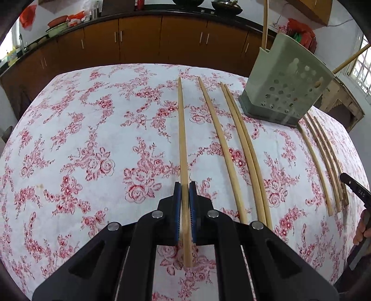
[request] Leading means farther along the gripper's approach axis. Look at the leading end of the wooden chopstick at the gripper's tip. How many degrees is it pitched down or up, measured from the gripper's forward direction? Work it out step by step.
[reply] Ends: upper (180, 77); lower (188, 267)
Axis, lower to upper (right, down, forward): [-0.05, -0.83, 0.55]
Fingers: [-0.01, -0.26, 0.96]
Result: up by 41 degrees
